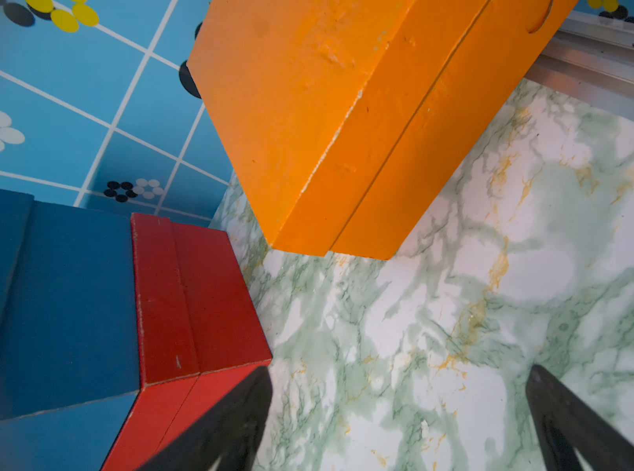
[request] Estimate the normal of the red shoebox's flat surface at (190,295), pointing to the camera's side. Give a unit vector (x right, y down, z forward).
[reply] (0.50, -0.76, -0.40)
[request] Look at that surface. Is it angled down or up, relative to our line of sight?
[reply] up
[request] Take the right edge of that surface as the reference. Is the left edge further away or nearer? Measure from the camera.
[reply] nearer
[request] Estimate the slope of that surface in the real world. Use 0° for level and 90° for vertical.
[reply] 89°
